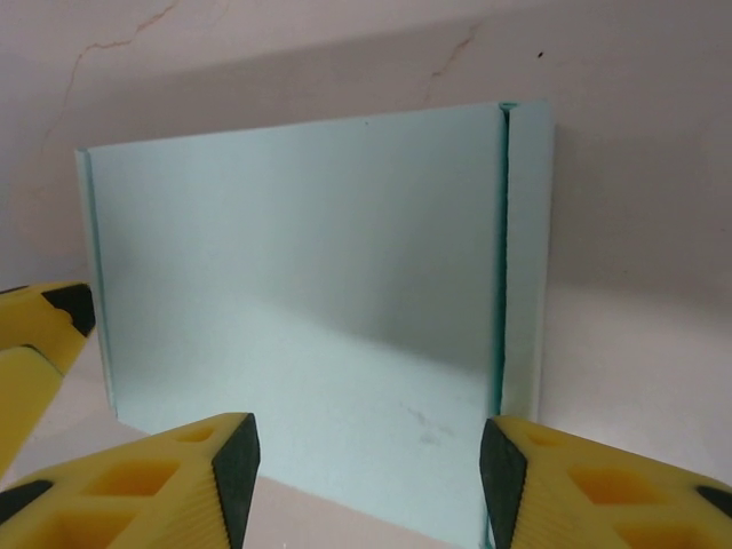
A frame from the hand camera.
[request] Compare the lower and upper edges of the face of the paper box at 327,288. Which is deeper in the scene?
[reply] Lower.
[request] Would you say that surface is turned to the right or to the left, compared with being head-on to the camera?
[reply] Left.
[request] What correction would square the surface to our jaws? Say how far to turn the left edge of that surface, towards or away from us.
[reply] Turn it 27° towards us.
